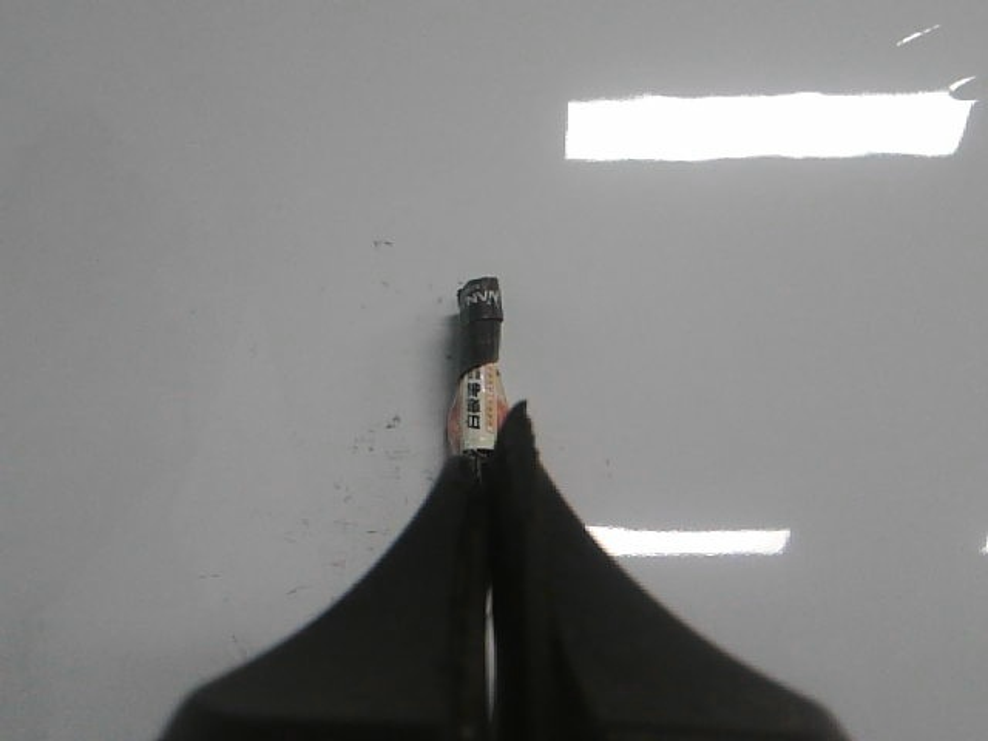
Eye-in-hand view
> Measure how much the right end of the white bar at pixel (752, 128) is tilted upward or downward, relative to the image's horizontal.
1 degree upward.
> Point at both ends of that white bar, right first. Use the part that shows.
(970, 124) and (565, 132)
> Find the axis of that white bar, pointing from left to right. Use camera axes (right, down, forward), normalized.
[1.00, -0.02, 0.02]
